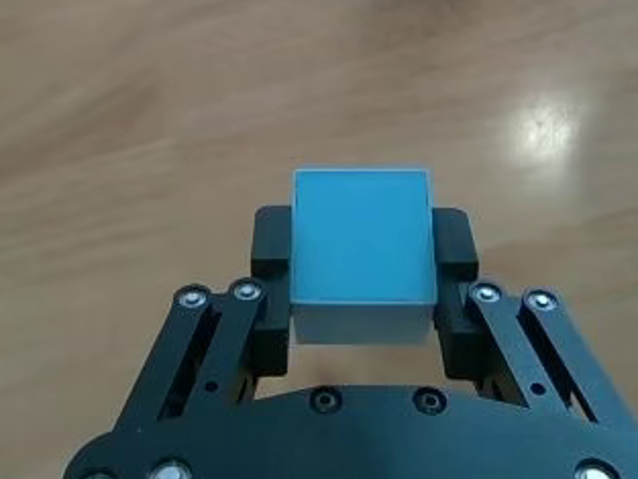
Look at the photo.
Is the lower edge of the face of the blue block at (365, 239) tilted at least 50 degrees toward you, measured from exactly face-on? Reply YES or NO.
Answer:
NO
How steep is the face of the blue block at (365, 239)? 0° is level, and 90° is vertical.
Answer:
8 degrees
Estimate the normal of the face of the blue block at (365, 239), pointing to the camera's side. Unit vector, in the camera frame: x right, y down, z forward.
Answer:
(-0.03, -0.50, -0.87)
